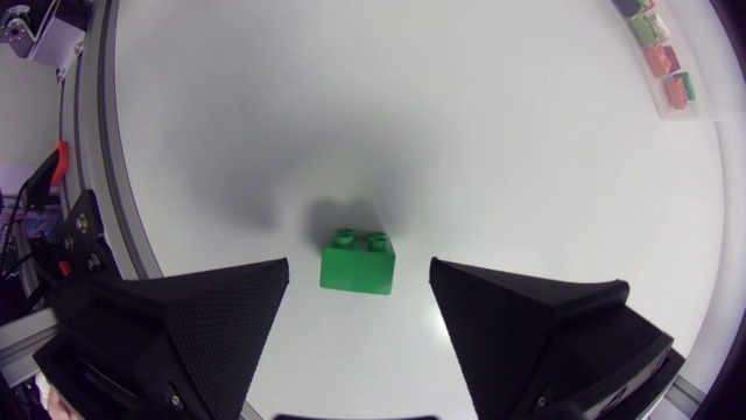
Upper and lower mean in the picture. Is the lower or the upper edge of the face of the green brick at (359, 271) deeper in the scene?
lower
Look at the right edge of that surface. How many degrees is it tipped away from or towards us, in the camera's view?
towards by 3 degrees
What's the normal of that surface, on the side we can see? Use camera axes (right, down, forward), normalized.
(0.01, 0.09, -1.00)
